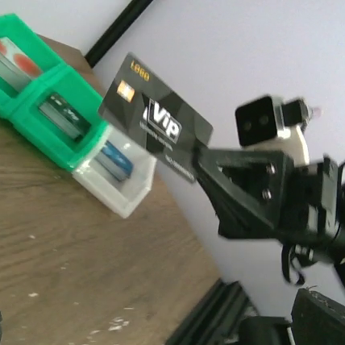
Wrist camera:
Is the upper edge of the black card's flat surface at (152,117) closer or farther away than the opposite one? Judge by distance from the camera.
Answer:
Farther away
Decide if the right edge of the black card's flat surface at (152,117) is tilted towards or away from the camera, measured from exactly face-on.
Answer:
Away
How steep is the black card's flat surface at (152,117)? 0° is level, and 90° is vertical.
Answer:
33 degrees
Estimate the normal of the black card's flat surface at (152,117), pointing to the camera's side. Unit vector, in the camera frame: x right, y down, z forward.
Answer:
(0.64, -0.14, -0.75)
